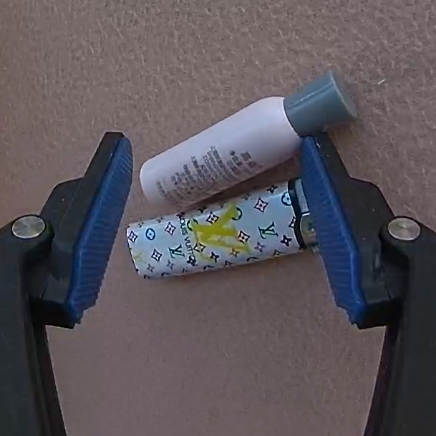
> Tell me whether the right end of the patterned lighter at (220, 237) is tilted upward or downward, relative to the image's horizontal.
Up.
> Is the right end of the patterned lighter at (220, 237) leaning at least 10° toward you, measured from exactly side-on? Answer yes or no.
Yes.
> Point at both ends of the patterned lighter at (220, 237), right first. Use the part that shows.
(309, 210) and (130, 258)
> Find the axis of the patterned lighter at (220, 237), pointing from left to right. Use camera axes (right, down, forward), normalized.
x=0.82, y=-0.25, z=-0.52
